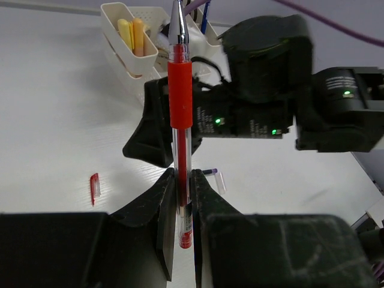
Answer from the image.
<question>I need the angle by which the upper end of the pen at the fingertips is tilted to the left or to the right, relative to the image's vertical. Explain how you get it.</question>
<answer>Ends: upper 178,0; lower 184,248
Result: to the left by 1°</answer>
